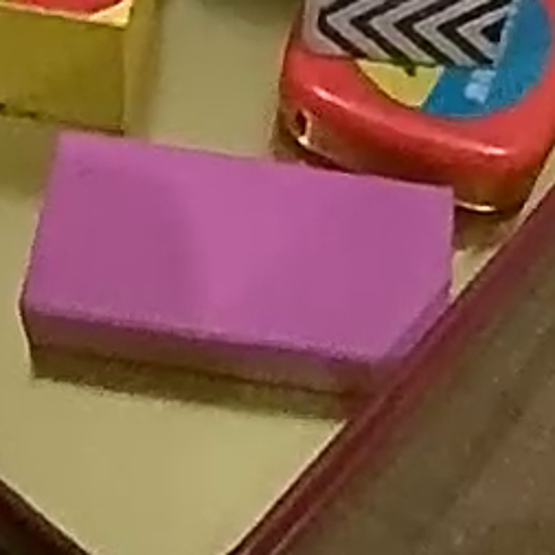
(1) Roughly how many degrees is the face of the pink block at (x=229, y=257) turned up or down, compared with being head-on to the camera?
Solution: Up by 24°.
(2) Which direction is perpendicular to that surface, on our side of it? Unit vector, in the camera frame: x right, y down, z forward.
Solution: x=0.06, y=-0.39, z=-0.92
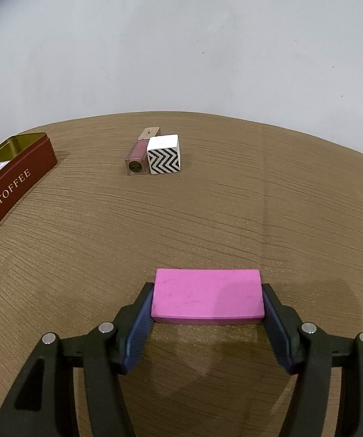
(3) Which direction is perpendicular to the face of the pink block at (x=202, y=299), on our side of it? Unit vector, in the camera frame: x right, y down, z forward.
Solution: x=-0.09, y=-0.66, z=-0.74
